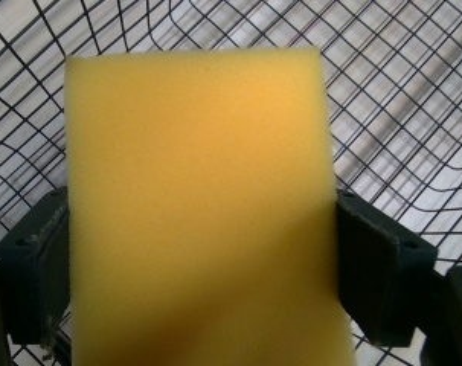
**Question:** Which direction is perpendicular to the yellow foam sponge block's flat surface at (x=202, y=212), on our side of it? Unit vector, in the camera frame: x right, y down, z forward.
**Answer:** (0.23, -0.04, -0.97)

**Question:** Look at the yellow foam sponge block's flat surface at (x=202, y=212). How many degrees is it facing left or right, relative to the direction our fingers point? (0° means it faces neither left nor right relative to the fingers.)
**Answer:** 2 degrees right

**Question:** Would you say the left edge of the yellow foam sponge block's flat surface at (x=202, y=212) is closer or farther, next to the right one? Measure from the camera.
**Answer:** closer

